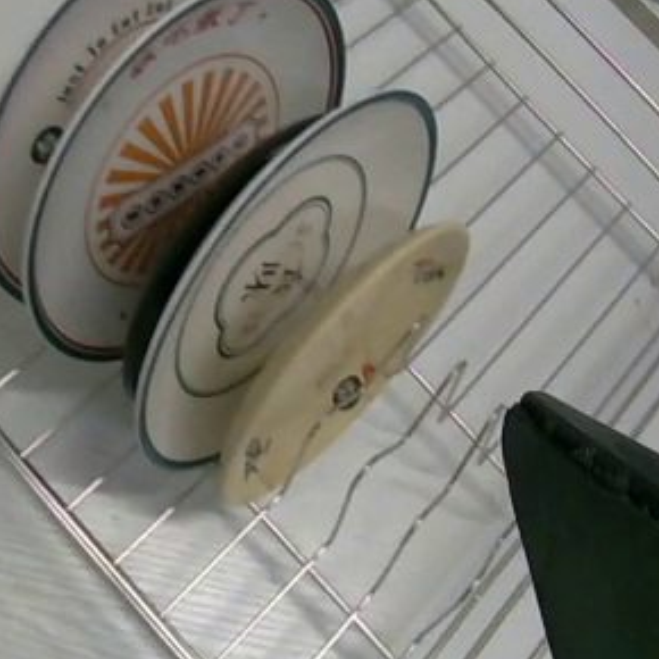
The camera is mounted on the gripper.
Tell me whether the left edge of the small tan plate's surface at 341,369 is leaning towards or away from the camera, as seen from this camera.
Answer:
Towards the camera.
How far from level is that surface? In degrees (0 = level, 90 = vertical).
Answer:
63 deg.
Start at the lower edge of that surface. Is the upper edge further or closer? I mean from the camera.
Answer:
Closer.
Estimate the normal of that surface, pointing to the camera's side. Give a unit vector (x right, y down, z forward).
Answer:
x=0.68, y=0.59, z=-0.43
